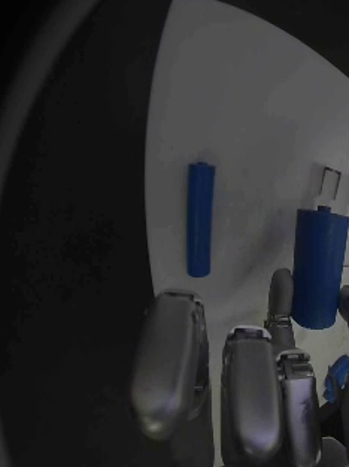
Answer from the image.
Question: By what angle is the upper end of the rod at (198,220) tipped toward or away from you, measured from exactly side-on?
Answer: 14 degrees toward me.

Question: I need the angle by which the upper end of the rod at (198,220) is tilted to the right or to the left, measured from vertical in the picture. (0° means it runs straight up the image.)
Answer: 1 degree to the right.

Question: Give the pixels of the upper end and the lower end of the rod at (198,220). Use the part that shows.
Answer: (201,163) and (199,277)

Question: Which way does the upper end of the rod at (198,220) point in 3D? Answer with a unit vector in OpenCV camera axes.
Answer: (-0.05, -0.96, -0.27)

